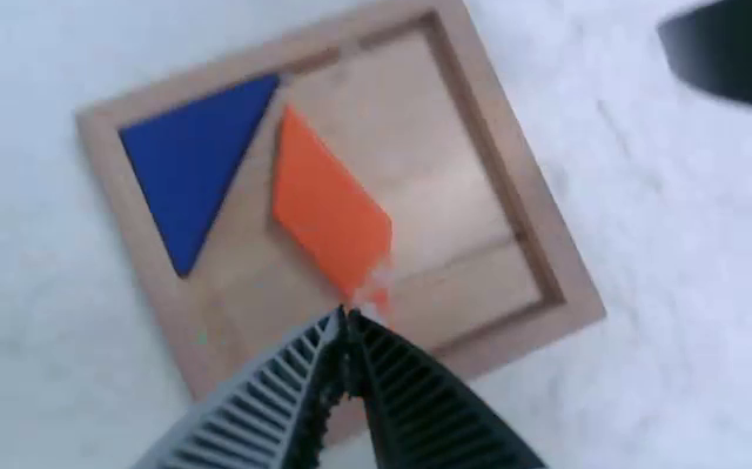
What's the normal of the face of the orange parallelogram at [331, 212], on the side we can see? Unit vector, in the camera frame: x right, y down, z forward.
(0.09, 0.02, -1.00)
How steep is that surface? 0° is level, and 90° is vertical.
1 deg
